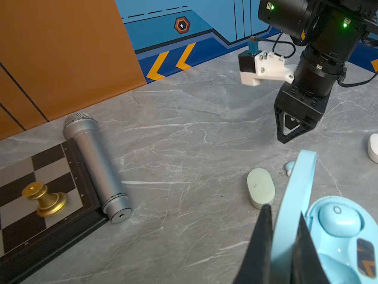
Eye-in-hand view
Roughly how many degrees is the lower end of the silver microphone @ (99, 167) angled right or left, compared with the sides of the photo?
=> Right by 23°
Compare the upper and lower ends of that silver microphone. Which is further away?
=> Upper
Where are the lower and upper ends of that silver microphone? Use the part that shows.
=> (122, 221) and (76, 112)
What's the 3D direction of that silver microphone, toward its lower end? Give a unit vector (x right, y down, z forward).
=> (0.49, 0.63, -0.61)
